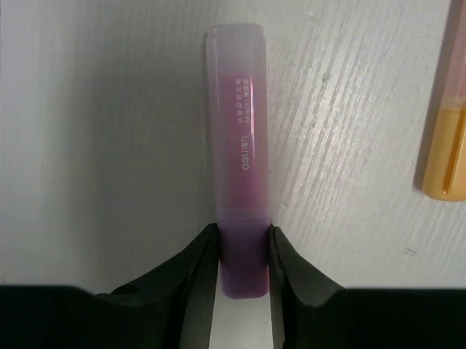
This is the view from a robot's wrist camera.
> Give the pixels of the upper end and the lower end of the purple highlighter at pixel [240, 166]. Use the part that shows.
[236, 24] and [243, 297]
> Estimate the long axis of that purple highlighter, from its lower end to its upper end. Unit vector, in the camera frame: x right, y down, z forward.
x=-0.03, y=-0.99, z=-0.15
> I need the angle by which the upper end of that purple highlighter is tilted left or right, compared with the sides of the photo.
Left by 2°.
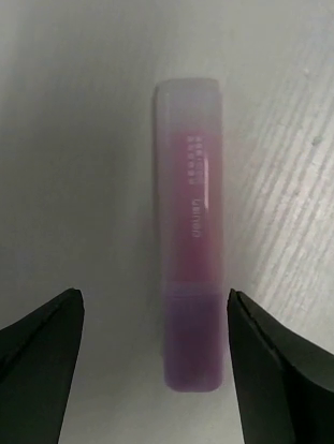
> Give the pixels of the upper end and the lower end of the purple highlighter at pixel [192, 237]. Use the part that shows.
[188, 79] and [195, 391]
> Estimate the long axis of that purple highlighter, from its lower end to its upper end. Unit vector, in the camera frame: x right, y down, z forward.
x=-0.03, y=-1.00, z=-0.02
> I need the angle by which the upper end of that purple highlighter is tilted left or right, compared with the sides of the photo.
Left by 1°.
